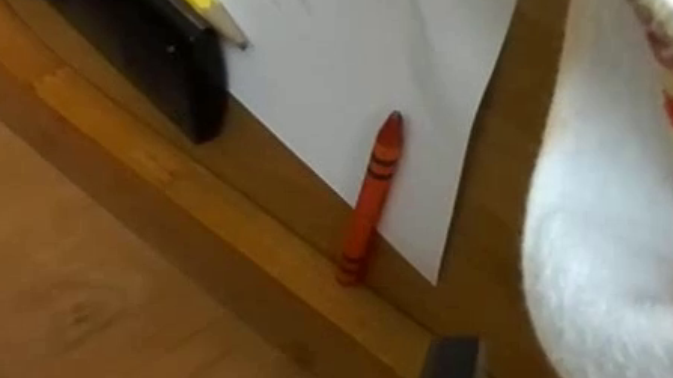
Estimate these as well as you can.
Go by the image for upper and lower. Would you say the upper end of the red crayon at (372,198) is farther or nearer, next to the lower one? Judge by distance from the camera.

Nearer.

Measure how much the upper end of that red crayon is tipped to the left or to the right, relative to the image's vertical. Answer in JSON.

{"direction": "right", "degrees": 17}

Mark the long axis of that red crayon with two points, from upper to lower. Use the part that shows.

(398,112) and (346,286)

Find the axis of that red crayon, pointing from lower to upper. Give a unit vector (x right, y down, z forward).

[0.16, -0.64, -0.75]

